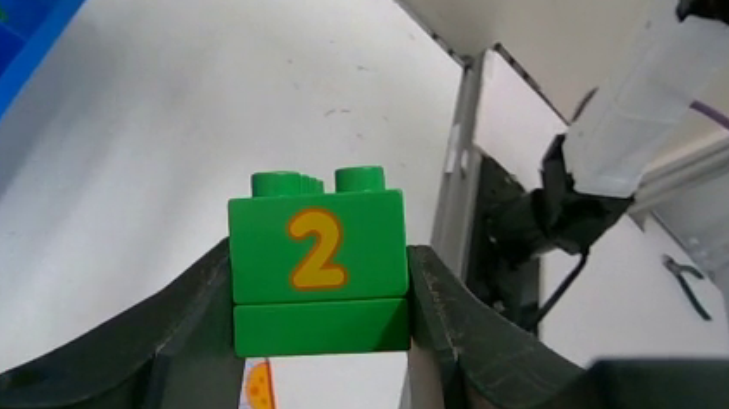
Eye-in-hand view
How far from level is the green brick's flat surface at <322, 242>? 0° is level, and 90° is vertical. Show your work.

Normal (right, down, forward): (-0.05, 0.00, -1.00)
Up: (0.67, -0.40, -0.62)
Result: 54 degrees

